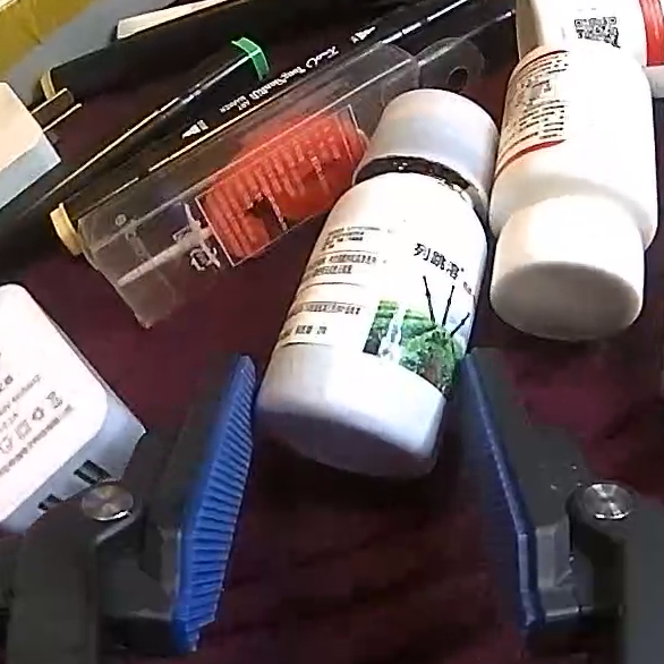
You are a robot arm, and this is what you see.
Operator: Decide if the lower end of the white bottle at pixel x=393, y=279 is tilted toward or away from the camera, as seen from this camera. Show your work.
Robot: Ends: lower x=338, y=468; upper x=445, y=90
Axis, upper to lower (right, down, forward): (-0.28, 0.84, -0.46)
Result: Toward
